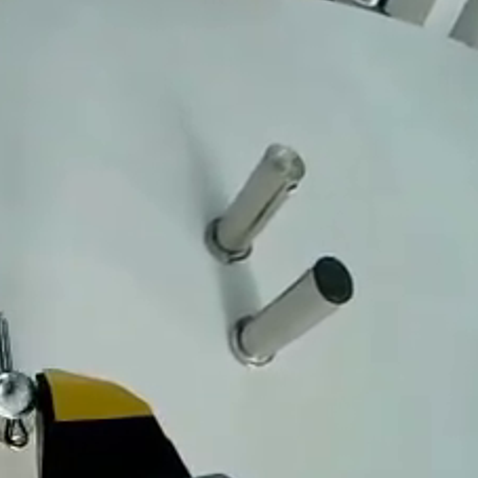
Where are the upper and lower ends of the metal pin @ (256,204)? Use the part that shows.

(293,150) and (216,255)

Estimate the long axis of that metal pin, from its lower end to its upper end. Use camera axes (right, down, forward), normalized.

[0.44, -0.52, -0.73]

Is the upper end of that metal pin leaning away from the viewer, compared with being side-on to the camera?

No.

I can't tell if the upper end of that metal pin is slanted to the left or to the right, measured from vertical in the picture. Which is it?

To the right.

